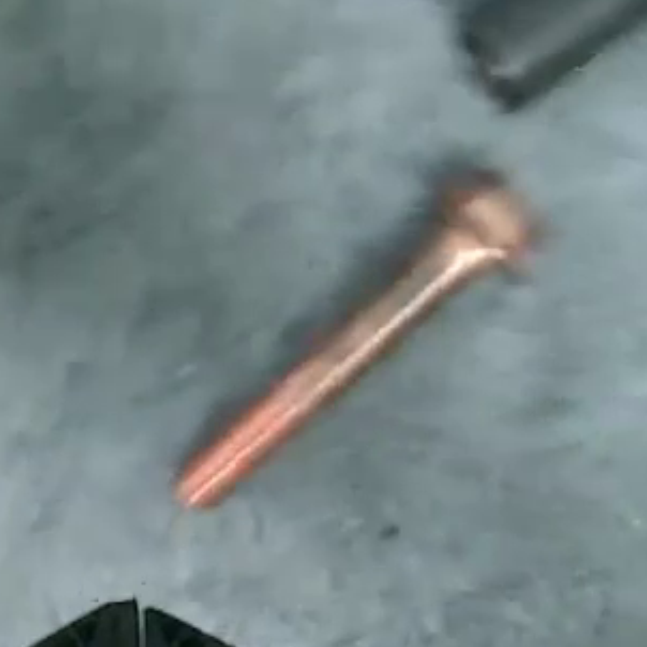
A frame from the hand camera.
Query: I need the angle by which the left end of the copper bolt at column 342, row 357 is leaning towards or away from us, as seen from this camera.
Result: 10 degrees away from us
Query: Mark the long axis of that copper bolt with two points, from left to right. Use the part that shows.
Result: column 182, row 503 and column 518, row 197
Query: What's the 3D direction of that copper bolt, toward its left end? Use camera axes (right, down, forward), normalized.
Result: (-0.72, 0.67, 0.16)
